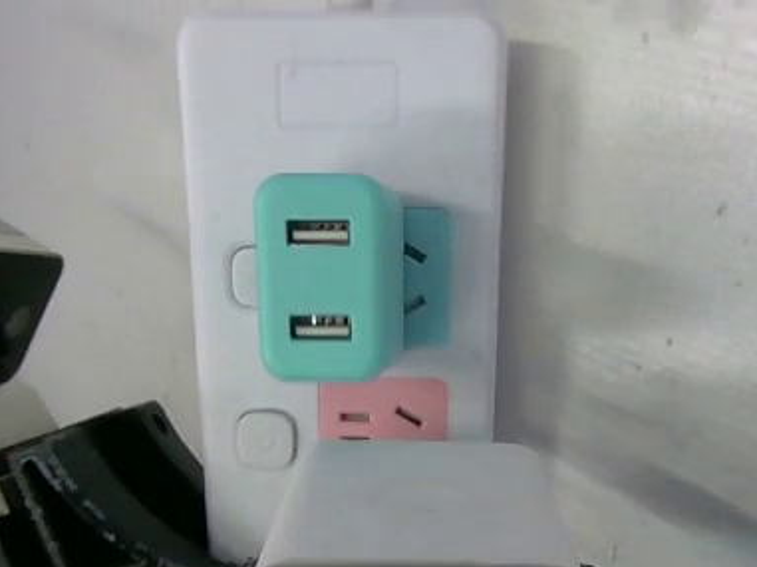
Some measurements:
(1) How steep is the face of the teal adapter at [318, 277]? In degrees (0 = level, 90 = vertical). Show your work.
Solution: Normal (right, down, forward): [-0.10, 0.03, -0.99]
Up: [-0.76, 0.02, -0.65]
Result: 43 deg
